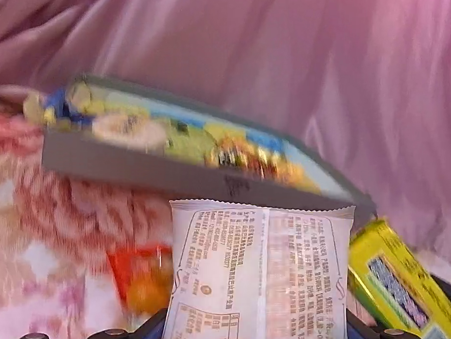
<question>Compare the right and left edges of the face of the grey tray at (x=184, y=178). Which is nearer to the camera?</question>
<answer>The left edge.</answer>
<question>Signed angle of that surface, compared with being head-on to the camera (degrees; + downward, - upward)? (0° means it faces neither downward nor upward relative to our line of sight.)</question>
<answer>28</answer>
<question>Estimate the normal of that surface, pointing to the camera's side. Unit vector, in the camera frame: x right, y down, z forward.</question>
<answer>x=0.25, y=0.44, z=-0.86</answer>
